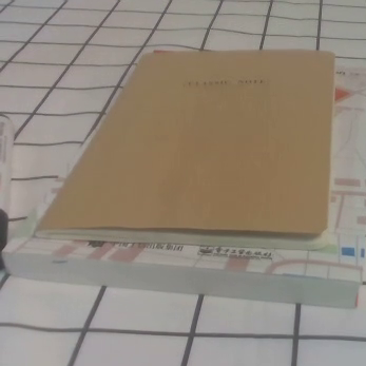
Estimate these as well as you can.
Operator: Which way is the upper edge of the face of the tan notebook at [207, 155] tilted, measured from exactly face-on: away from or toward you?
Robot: Away.
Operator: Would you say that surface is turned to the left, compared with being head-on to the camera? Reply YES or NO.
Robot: YES
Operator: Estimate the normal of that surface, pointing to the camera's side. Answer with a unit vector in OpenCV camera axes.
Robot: (-0.12, -0.82, -0.56)
